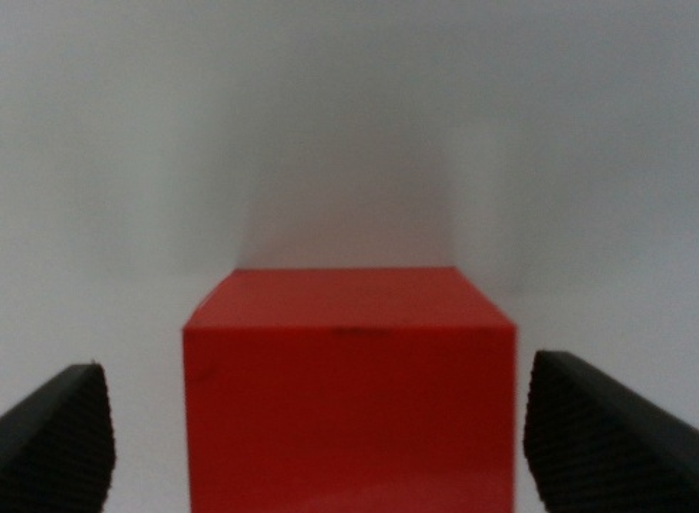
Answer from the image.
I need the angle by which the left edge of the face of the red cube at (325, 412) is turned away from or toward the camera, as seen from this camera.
Toward by 3°
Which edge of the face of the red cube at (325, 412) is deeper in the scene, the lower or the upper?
Lower
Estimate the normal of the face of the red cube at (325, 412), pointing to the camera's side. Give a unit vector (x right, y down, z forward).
[0.10, 0.10, -0.99]
